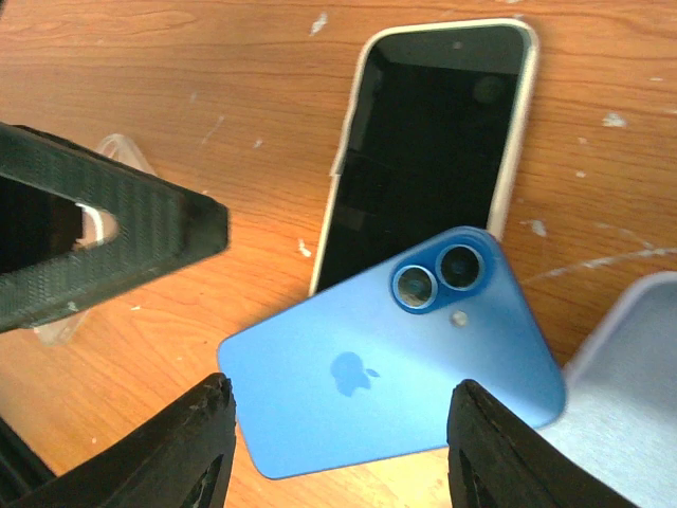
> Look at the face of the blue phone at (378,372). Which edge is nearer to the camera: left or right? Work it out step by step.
Normal (right, down, forward): (-0.51, 0.05, -0.86)
Result: the right edge
